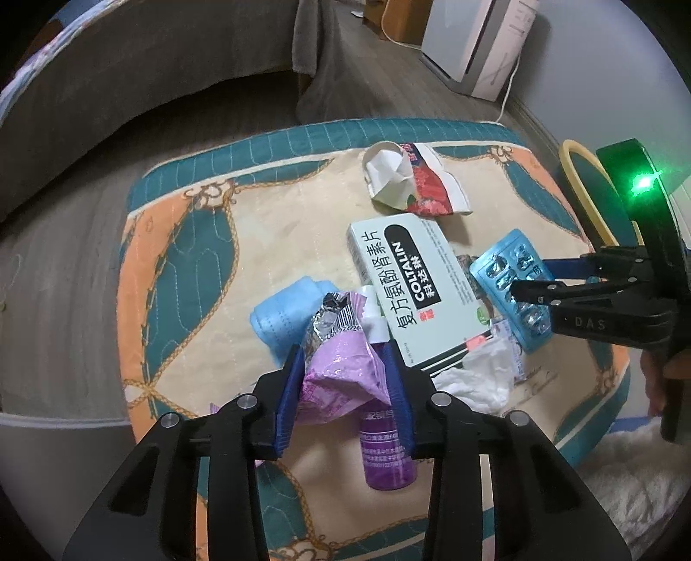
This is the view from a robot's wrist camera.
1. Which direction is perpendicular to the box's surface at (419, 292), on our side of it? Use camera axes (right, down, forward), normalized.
(0.11, -0.38, -0.92)
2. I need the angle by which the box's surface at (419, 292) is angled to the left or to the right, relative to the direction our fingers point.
Right by 7°.
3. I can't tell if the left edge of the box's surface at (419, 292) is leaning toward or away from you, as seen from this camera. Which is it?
Toward.
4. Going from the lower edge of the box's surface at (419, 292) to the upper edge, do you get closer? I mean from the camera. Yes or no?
No.
